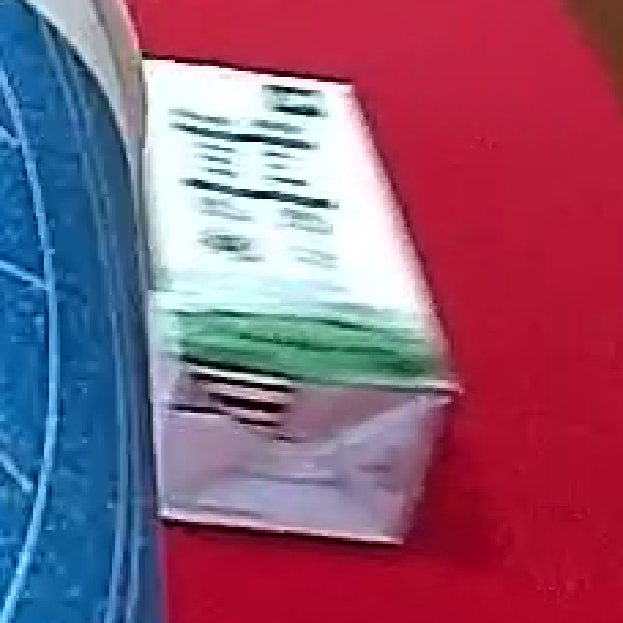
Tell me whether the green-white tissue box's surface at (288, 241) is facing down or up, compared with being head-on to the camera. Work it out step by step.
Normal (right, down, forward): (0.23, -0.84, -0.50)
Result: Up
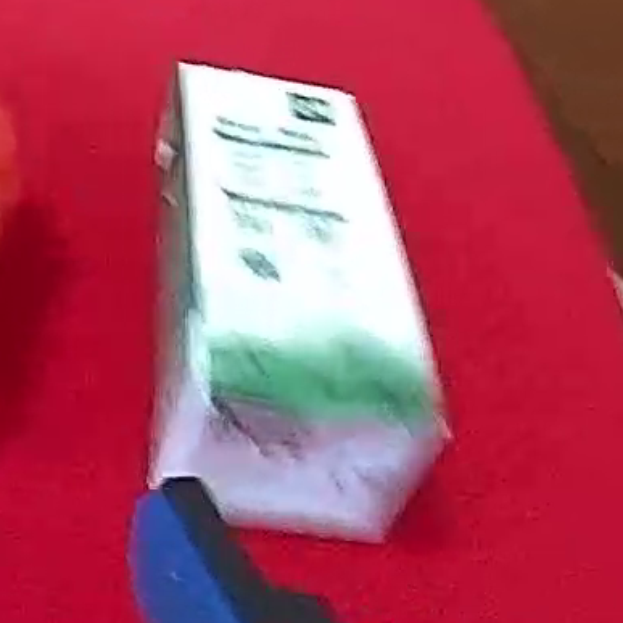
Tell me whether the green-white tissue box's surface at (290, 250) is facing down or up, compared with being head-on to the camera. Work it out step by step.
Normal (right, down, forward): (0.31, -0.72, -0.62)
Result: Up
